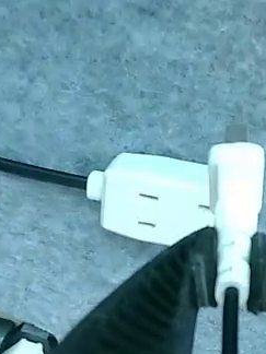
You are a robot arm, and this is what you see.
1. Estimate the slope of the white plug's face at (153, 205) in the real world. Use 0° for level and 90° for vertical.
3 deg
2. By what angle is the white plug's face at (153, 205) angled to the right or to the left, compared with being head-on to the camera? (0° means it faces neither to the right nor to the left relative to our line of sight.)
17 deg left
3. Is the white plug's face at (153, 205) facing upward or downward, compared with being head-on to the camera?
down
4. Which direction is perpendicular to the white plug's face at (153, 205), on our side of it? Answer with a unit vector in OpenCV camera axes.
[-0.29, 0.41, -0.87]
